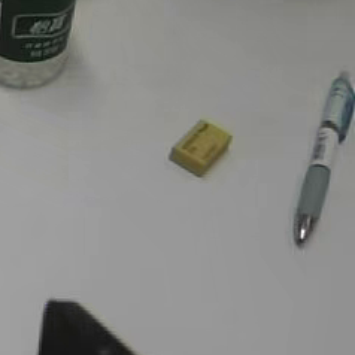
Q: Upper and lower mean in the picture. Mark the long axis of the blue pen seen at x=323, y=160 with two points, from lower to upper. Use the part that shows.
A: x=296, y=245 and x=350, y=72
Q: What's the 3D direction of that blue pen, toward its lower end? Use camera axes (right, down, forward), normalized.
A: x=-0.29, y=0.68, z=-0.67
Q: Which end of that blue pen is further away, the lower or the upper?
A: Upper.
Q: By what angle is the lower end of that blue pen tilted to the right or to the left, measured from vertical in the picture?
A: Left by 17°.
